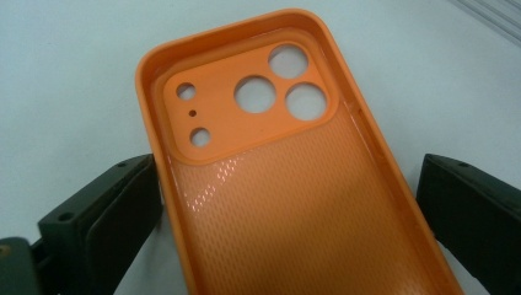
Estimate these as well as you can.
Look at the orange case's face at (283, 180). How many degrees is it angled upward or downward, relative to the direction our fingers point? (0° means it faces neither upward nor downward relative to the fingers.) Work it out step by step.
Normal (right, down, forward): (0.01, -0.27, -0.96)
Fingers: (0.00, -0.30, 0.95)
Result: 33° upward
